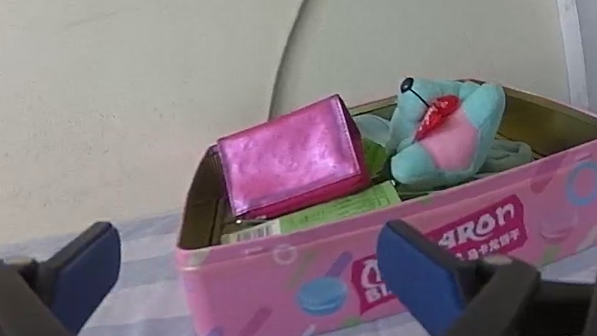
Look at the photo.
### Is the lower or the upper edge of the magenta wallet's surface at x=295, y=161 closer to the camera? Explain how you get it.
Normal (right, down, forward): x=-0.31, y=-0.18, z=-0.93
Result: lower

